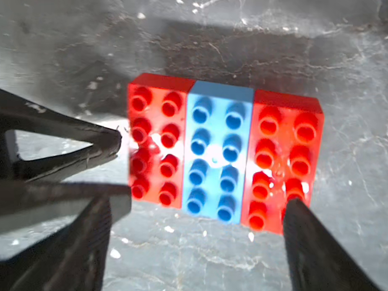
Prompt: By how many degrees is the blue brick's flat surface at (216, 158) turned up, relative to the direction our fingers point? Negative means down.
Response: 15

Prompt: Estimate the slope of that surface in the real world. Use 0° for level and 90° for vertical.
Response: 2 degrees.

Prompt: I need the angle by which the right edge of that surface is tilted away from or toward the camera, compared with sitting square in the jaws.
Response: 11 degrees toward the camera.

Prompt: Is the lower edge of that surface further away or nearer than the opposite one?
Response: Further away.

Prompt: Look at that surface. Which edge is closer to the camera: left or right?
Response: The right edge.

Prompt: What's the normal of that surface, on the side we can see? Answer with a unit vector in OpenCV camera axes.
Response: (-0.23, 0.46, -0.86)

